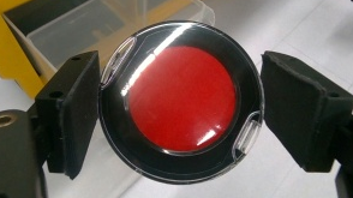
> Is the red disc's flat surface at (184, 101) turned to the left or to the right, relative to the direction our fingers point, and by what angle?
right by 1 deg
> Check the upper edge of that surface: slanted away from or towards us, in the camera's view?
away
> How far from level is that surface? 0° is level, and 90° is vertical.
22 deg
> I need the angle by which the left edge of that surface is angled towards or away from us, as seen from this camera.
towards by 5 deg
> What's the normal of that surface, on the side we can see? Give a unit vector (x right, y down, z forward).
x=0.06, y=-0.15, z=-0.99
